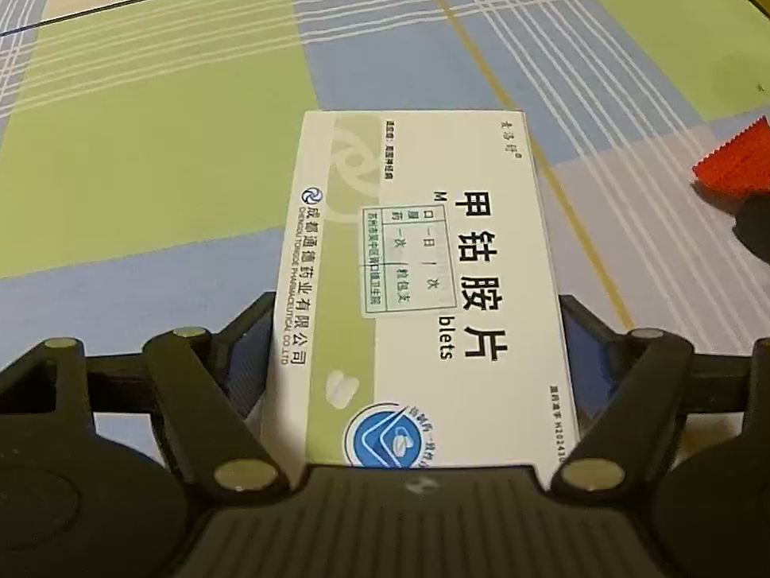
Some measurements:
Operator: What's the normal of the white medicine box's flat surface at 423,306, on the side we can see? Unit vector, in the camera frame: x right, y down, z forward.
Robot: (-0.03, -0.49, -0.87)
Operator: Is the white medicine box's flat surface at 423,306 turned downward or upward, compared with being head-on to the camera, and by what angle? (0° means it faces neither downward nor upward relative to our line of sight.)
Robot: 28 degrees up
